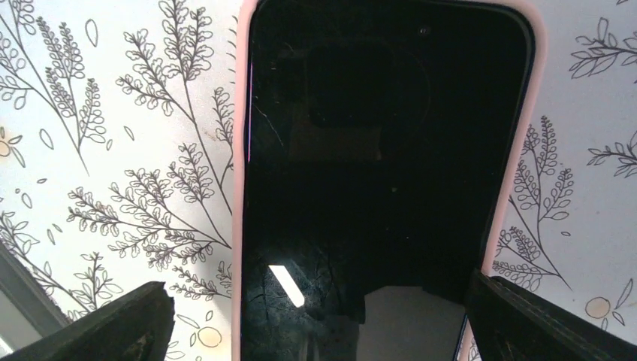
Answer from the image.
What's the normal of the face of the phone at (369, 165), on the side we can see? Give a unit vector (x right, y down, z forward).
(-0.06, 0.25, -0.97)
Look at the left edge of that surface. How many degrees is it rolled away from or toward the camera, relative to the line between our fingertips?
Away by 1 deg
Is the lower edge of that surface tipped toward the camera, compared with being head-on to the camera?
No
